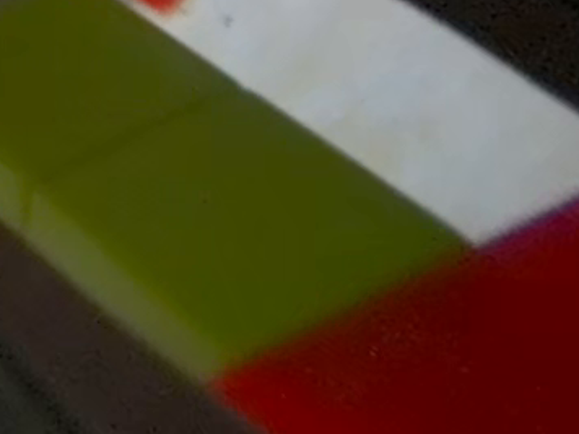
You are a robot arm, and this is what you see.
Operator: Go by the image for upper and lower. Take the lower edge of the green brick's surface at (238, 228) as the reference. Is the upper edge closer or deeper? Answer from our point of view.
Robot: Deeper.
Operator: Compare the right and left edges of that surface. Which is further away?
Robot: Right.
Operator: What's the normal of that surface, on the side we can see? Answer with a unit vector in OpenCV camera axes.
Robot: x=0.15, y=-0.70, z=-0.70
